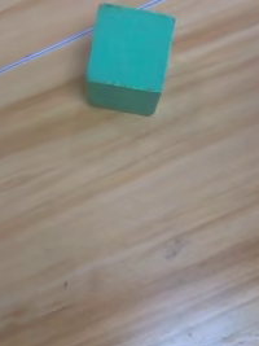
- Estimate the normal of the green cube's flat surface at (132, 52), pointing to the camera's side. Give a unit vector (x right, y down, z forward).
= (0.04, -0.16, -0.99)
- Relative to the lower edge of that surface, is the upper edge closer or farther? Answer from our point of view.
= farther
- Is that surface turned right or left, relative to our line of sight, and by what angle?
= right by 3°
